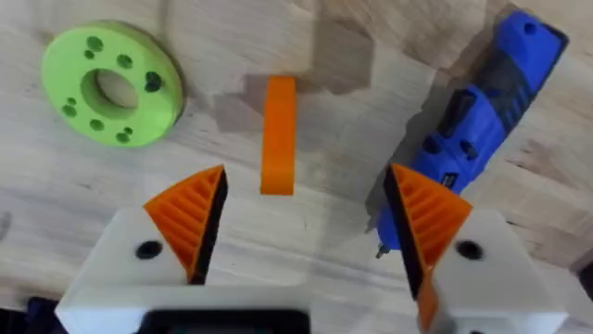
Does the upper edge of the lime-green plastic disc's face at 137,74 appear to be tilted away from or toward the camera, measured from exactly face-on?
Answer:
Toward the camera.
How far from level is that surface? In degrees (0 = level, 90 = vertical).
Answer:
0°.
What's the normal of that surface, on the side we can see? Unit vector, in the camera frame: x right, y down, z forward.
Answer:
x=0.00, y=0.57, z=-0.82
